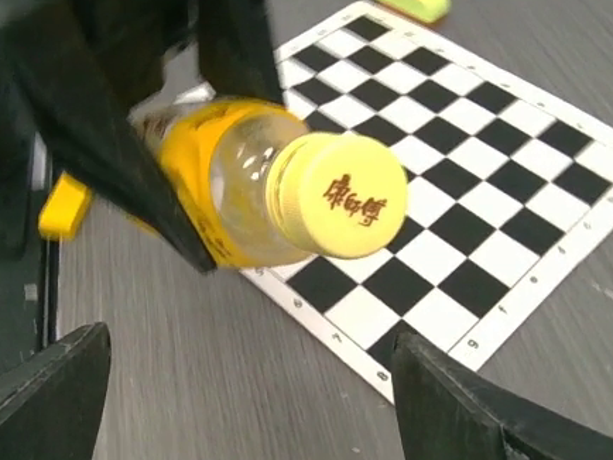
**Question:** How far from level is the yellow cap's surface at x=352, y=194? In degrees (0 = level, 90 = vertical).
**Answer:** 54°

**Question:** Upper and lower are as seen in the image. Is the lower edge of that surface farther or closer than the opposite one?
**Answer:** farther

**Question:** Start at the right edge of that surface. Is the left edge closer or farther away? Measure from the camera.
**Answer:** closer

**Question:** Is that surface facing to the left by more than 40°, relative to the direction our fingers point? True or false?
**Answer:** false

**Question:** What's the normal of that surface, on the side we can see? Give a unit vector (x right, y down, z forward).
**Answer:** x=0.37, y=0.19, z=-0.91

